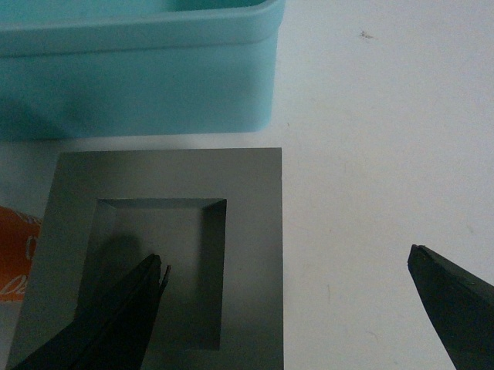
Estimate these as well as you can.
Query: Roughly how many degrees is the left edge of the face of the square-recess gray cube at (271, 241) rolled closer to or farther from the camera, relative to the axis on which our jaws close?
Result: Farther from the camera by 6 degrees.
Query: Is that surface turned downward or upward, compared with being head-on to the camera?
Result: Upward.
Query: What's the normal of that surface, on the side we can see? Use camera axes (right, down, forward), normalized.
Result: [-0.09, -0.36, -0.93]
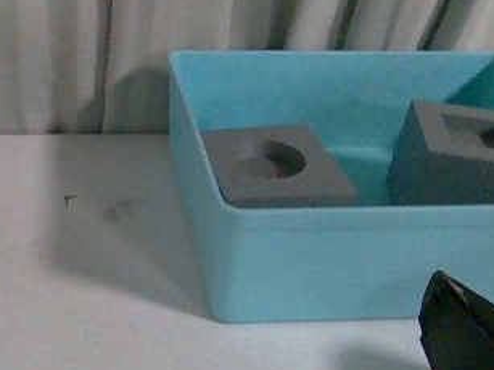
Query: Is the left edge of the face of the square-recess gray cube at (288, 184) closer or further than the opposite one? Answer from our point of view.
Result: Closer.
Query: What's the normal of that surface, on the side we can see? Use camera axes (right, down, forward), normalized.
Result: [0.11, -0.81, -0.58]
